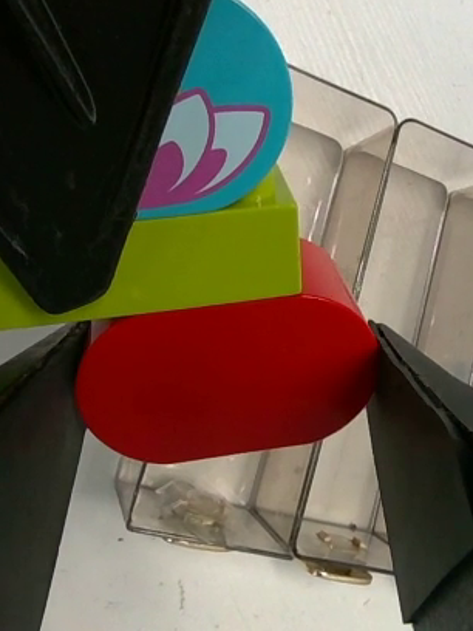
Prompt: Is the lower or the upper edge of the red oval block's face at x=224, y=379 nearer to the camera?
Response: upper

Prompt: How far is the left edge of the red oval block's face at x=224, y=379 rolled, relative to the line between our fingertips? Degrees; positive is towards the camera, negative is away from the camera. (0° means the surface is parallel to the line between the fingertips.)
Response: 7

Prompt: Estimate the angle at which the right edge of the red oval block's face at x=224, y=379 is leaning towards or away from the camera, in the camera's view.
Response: away by 5 degrees

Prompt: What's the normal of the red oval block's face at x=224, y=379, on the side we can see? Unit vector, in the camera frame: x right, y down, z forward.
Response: (0.09, 0.50, -0.86)

